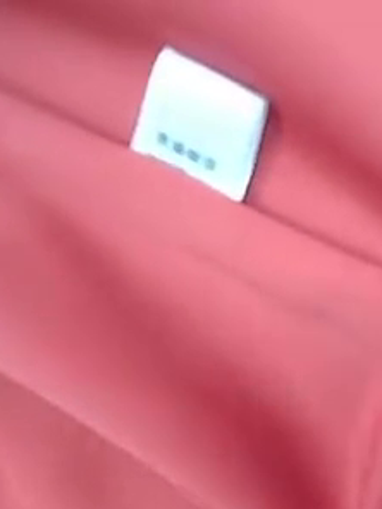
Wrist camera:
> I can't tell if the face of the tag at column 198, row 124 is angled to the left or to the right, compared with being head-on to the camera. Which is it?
left
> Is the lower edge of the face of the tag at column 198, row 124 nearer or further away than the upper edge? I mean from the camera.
further away
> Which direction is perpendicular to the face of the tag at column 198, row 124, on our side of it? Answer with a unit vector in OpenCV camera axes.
(-0.40, 0.27, -0.87)
